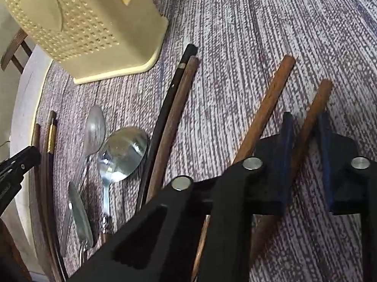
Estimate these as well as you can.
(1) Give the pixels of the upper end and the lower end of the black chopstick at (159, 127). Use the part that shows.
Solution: (191, 44) and (139, 213)
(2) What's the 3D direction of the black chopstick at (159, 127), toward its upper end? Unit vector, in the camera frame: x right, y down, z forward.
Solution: x=0.30, y=-0.95, z=0.12
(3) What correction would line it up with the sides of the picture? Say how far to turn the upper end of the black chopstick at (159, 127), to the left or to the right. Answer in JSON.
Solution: {"turn": "left", "degrees": 17}
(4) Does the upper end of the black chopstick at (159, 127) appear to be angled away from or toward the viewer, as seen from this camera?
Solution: Away
